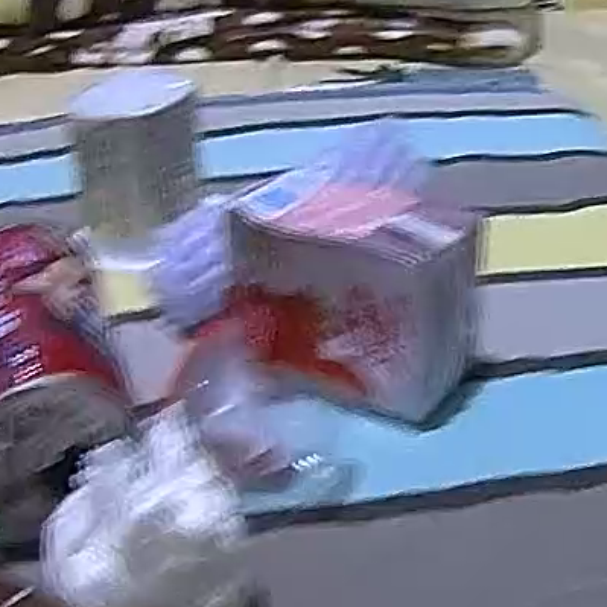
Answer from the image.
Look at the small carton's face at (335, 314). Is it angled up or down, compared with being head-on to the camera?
Down
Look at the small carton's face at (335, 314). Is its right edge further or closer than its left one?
Closer
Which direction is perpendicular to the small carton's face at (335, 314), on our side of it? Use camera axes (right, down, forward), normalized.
x=-0.59, y=0.36, z=-0.72
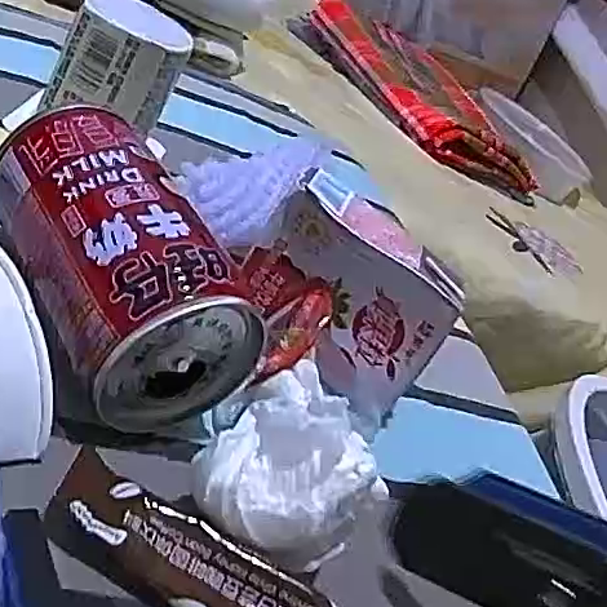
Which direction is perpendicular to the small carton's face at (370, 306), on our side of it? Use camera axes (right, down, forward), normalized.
x=-0.18, y=0.29, z=-0.94
